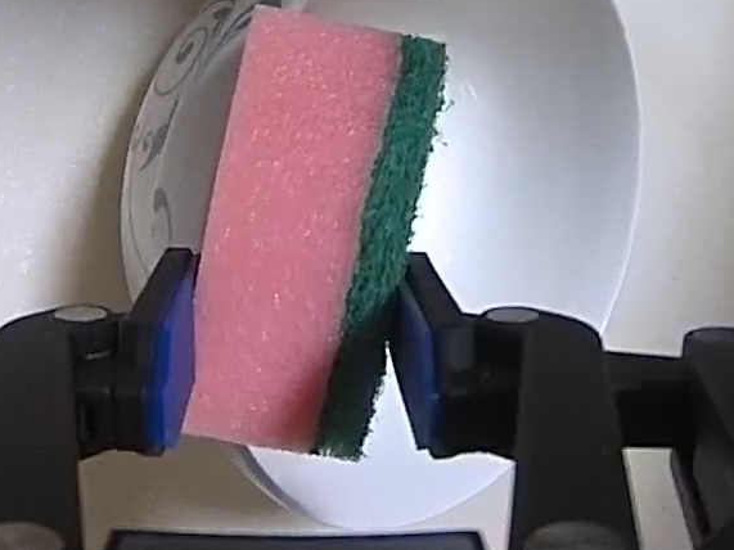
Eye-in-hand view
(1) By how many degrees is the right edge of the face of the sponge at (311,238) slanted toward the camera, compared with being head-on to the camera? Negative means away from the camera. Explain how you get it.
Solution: Normal (right, down, forward): (0.05, 0.05, -1.00)
Result: 0
